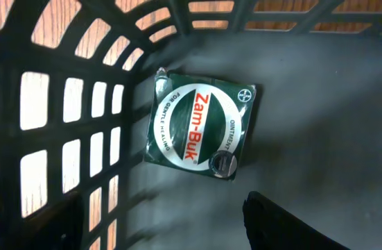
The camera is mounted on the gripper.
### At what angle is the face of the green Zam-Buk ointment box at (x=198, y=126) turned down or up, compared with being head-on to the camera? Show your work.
Normal (right, down, forward): [-0.02, 0.12, -0.99]
Result: 7° down

